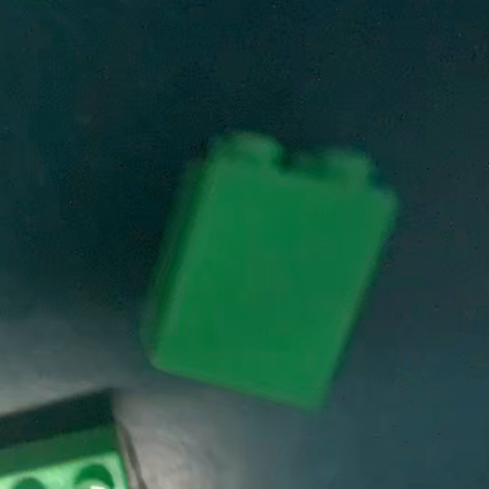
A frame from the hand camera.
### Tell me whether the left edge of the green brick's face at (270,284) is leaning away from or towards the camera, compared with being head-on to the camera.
Towards.

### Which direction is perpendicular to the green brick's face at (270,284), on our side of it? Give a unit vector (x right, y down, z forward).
(0.25, 0.09, -0.96)

